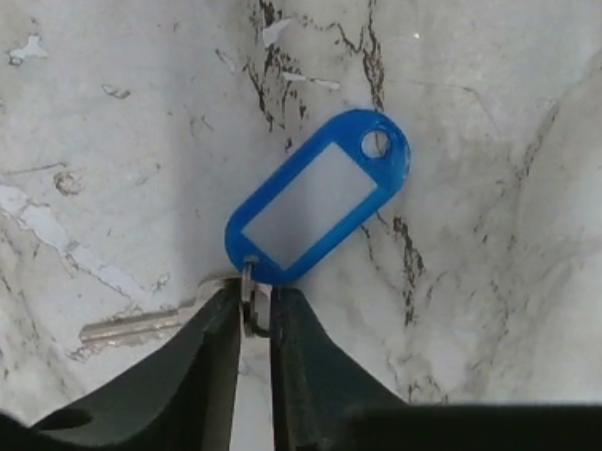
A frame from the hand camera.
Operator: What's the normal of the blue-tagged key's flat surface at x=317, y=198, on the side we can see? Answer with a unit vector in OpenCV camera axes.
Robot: [-0.02, 0.43, -0.90]
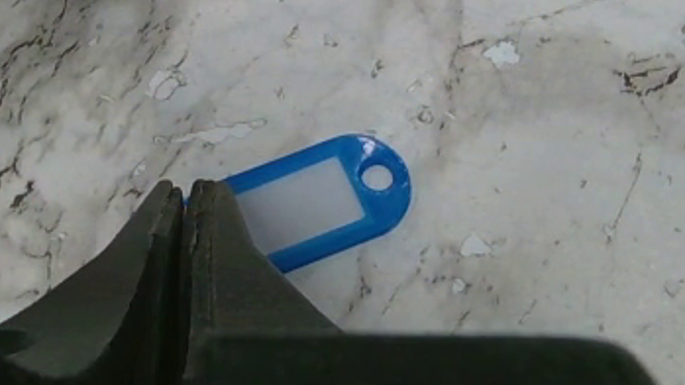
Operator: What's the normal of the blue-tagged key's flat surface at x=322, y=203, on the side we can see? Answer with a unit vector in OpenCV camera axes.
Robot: [0.01, -0.38, -0.92]
